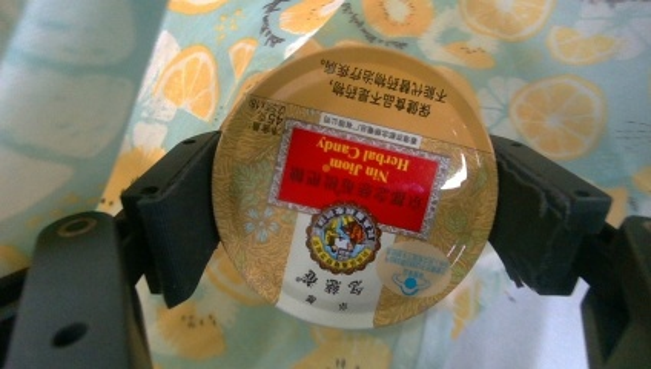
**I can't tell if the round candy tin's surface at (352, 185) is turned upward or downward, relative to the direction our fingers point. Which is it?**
Upward.

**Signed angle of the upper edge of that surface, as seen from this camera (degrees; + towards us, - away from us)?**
3

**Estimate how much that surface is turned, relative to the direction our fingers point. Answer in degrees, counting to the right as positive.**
-2

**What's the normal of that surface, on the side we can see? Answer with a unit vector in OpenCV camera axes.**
x=-0.03, y=0.06, z=-1.00

